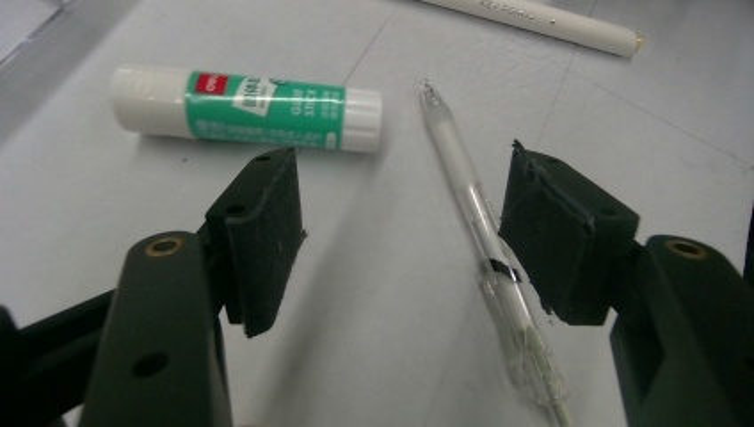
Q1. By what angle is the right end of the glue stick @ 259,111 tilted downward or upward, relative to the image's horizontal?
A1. 6° down.

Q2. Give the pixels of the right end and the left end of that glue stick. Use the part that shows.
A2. 381,123 and 111,97

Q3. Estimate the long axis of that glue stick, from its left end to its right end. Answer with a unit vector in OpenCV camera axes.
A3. x=0.99, y=0.08, z=0.11

